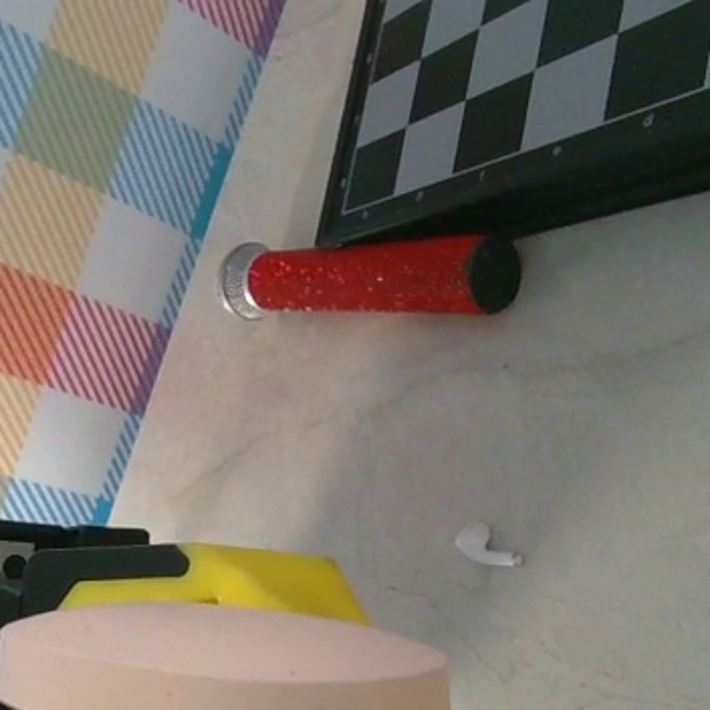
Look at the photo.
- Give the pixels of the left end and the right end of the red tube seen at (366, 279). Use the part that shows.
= (220, 287) and (521, 272)
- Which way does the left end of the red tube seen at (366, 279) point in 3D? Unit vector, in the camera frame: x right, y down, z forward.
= x=-0.67, y=-0.05, z=0.74
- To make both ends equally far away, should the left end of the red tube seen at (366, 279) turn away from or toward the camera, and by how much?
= turn it 49° toward the camera
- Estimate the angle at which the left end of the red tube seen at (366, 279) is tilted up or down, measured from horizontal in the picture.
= 3° down
